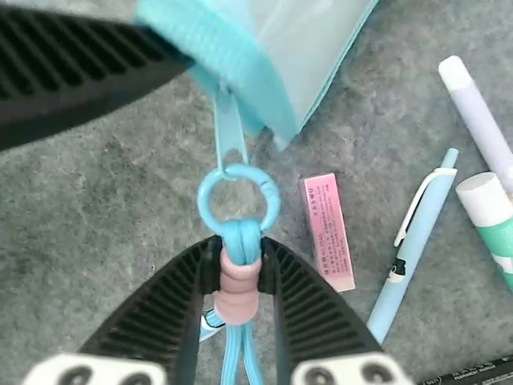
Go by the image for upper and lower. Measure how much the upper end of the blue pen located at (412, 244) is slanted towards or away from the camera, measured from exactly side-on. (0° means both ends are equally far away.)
Away by 1°
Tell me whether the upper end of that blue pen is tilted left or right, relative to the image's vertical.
Right
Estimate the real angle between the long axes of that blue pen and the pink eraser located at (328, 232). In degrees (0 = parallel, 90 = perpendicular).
34°
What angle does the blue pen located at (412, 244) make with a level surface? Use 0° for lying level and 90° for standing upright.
3°
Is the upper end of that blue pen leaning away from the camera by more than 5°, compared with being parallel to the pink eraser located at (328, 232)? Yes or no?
Yes
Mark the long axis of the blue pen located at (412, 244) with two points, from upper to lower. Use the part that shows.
(451, 148) and (373, 339)
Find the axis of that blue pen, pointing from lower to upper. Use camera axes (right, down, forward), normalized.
[0.38, -0.93, -0.01]
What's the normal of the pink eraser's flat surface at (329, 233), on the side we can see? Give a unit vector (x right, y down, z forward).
[-0.02, 0.01, -1.00]
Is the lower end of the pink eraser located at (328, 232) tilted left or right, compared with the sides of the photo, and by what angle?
Right by 11°
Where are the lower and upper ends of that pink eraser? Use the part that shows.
(339, 292) and (316, 175)
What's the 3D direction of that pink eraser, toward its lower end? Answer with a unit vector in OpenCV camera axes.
[0.20, 0.98, 0.01]
